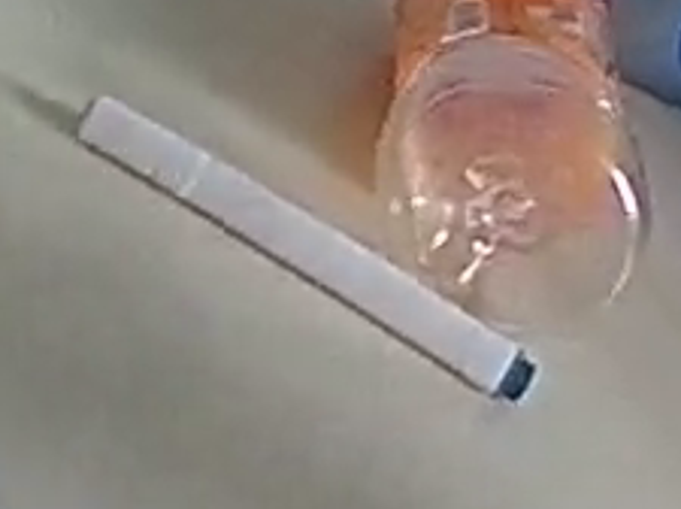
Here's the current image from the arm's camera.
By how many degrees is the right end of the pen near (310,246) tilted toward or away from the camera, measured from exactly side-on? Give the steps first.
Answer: Ends: right (530,388); left (84,114)
Axis, left to right (right, down, forward): x=0.86, y=0.51, z=-0.01
Result: Toward the camera by 1°.
